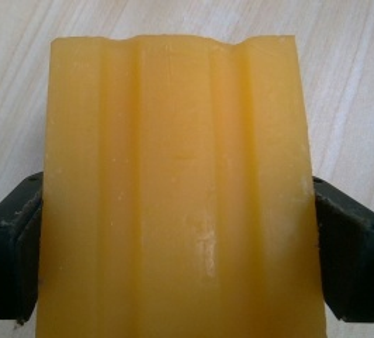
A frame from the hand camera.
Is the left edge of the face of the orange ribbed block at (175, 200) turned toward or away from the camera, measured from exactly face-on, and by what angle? 5° toward
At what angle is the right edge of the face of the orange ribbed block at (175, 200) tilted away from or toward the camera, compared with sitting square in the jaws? 0°
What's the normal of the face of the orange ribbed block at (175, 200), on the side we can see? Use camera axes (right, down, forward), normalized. [0.13, -0.17, -0.98]
